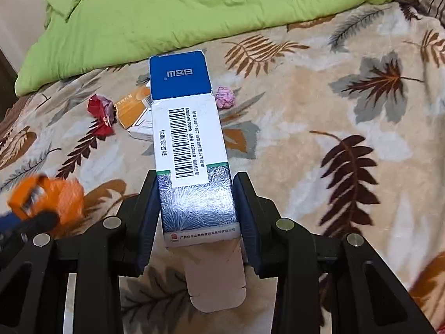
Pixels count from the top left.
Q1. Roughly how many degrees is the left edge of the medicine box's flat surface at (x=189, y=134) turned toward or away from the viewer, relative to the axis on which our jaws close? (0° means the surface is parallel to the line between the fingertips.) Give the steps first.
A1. Normal (right, down, forward): [0.07, -0.23, -0.97]
Line between the fingertips: [0.99, -0.01, 0.11]
Result: Away from the viewer by 2 degrees

